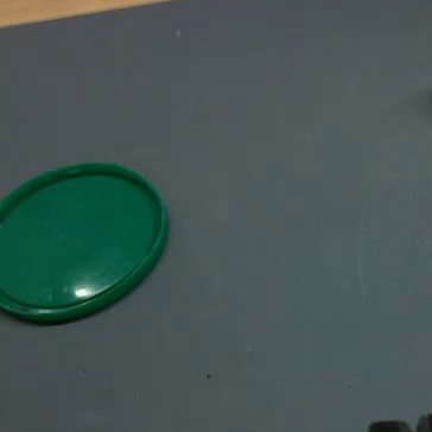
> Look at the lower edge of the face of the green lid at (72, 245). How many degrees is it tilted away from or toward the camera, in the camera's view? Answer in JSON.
{"direction": "toward", "degrees": 40}
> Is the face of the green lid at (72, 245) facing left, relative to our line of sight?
Yes.
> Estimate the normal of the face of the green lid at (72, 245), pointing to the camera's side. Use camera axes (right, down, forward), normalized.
(-0.24, -0.62, -0.74)
